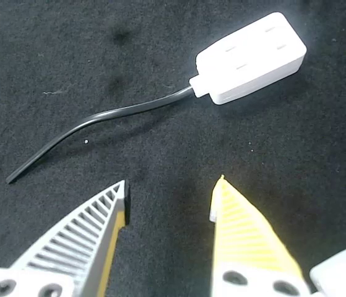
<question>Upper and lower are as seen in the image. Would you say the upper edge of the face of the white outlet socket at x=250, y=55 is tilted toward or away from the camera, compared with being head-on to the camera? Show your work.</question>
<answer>Normal (right, down, forward): x=-0.19, y=-0.18, z=-0.97
Result: away</answer>
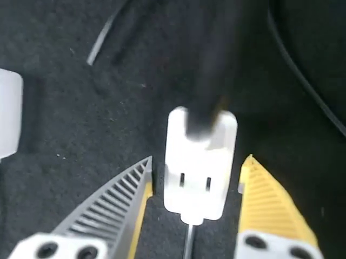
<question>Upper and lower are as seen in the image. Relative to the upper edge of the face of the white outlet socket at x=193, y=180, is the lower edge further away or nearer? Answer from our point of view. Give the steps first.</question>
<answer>Normal (right, down, forward): x=-0.20, y=0.13, z=-0.97
Result: further away</answer>
